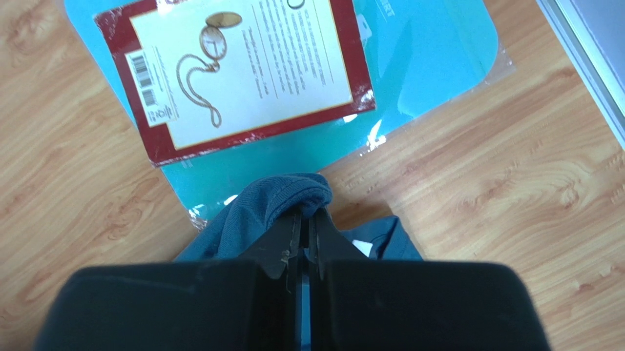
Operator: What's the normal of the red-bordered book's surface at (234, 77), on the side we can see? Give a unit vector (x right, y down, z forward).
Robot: [-0.06, 0.20, -0.98]
